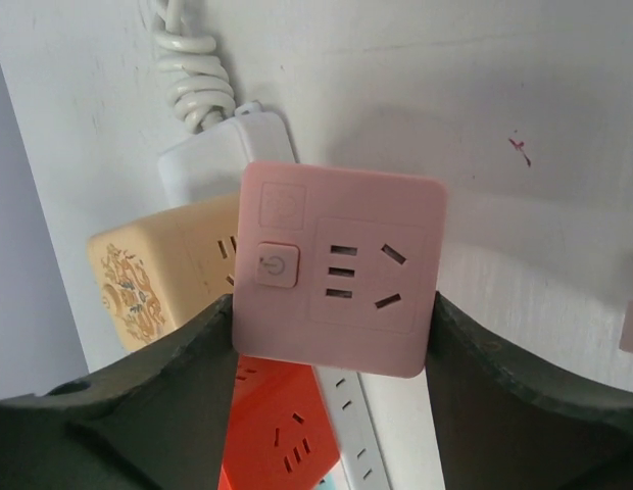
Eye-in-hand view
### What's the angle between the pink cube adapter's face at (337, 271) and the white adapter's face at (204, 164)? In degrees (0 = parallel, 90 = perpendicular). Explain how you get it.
Normal (right, down, forward): (-0.14, 0.11, -0.98)
Other normal: (-0.62, 0.25, -0.75)
Result: 32 deg.

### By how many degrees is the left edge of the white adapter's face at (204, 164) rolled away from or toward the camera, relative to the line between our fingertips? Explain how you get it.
Normal (right, down, forward): (-0.62, 0.25, -0.75)
Line between the fingertips: (1.00, 0.00, -0.05)
Result: 35 deg away.

